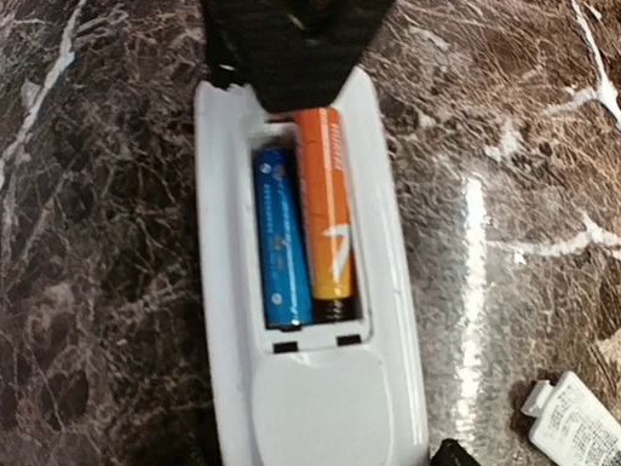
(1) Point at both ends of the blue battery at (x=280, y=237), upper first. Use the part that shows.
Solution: (x=269, y=148) and (x=291, y=326)
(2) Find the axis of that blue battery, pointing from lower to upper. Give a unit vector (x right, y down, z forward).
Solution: [-0.14, -0.96, 0.25]
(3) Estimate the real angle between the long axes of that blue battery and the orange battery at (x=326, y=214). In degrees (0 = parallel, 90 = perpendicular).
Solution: 12°
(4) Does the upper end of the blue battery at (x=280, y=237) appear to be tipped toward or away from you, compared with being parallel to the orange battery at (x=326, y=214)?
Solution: Away from me
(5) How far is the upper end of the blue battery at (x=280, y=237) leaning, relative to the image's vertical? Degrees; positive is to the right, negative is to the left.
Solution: -7
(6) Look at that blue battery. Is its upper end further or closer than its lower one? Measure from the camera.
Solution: Further
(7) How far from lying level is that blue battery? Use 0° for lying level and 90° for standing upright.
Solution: 0°
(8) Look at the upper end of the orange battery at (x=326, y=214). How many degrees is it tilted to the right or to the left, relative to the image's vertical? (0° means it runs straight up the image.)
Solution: 5° to the left
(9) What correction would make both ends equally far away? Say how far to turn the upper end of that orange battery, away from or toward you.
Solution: Turn it 6° toward me
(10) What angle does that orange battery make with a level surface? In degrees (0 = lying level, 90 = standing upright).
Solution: 12°
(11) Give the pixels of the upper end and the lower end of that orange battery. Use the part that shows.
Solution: (x=316, y=108) and (x=336, y=319)
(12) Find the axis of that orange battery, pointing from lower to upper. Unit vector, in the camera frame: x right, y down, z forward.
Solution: [-0.09, -0.99, 0.06]
